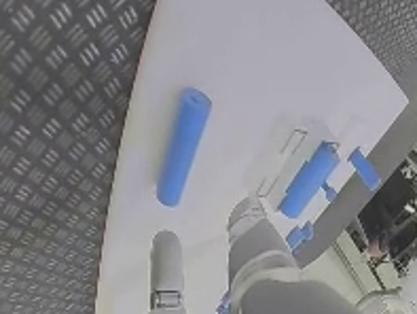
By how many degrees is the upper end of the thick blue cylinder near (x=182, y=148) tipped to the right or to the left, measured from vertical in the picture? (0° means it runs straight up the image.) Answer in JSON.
{"direction": "right", "degrees": 16}
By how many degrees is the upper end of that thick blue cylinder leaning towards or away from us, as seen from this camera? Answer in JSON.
{"direction": "towards", "degrees": 31}
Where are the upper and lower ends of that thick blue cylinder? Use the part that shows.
(x=199, y=91) and (x=166, y=205)
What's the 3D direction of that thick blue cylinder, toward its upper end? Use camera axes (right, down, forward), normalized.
(0.35, -0.80, -0.49)
